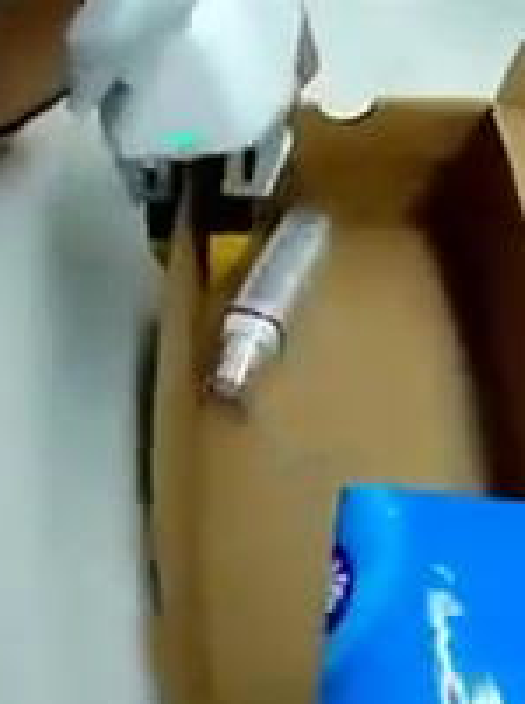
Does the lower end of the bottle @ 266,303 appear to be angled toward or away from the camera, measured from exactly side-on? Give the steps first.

Ends: lower 223,397; upper 313,210
Axis, upper to lower (right, down, forward): x=-0.36, y=0.82, z=-0.45
Result: Toward the camera.

